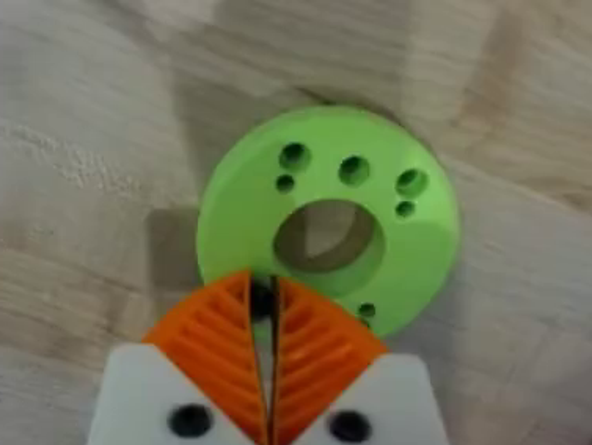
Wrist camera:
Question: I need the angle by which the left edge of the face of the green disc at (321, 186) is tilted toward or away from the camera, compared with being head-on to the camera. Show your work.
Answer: Normal (right, down, forward): x=0.09, y=0.40, z=-0.91
Result: toward by 8 deg

